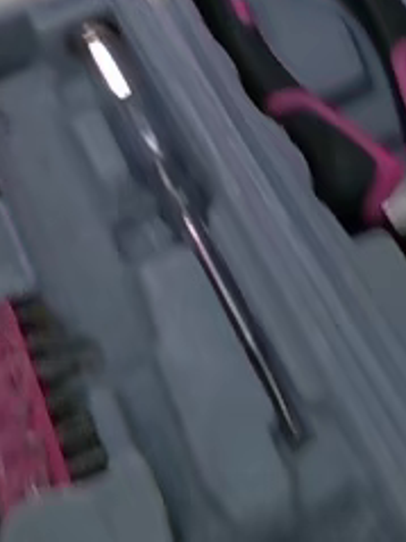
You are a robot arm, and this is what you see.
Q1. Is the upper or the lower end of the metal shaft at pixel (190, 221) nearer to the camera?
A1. Lower.

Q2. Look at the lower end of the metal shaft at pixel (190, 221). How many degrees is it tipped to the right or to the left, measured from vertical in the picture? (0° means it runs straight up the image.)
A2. 28° right.

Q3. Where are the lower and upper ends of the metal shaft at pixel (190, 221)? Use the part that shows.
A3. (303, 439) and (87, 23)

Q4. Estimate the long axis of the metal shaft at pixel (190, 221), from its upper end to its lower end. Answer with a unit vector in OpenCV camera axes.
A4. [0.43, 0.81, -0.40]

